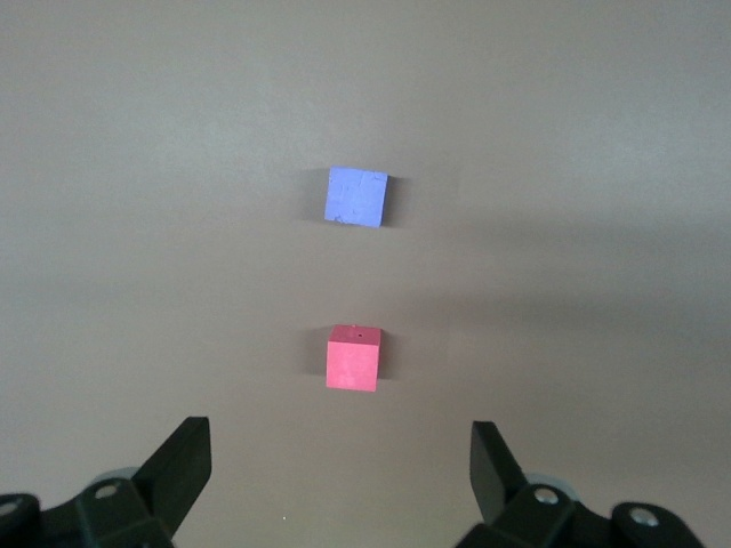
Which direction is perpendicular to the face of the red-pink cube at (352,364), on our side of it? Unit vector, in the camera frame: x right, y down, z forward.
x=-0.07, y=0.21, z=-0.98

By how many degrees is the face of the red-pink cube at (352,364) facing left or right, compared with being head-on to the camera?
Left by 6°

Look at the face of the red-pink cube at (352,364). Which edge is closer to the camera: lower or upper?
Upper

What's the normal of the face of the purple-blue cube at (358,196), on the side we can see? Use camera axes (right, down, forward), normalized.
x=-0.04, y=0.23, z=-0.97

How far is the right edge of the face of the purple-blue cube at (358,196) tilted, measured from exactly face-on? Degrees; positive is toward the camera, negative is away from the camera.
3

